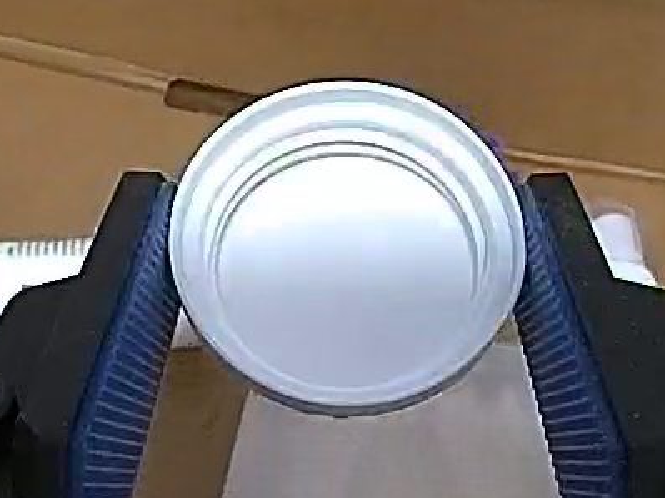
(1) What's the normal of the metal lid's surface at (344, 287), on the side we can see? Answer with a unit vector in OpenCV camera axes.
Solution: (-0.02, -0.44, -0.90)
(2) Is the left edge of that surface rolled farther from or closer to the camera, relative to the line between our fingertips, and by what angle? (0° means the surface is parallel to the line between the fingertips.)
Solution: 0 deg.
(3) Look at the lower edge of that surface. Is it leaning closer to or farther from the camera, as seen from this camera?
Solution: Closer.
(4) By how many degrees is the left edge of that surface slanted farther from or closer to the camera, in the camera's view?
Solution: 0 deg.
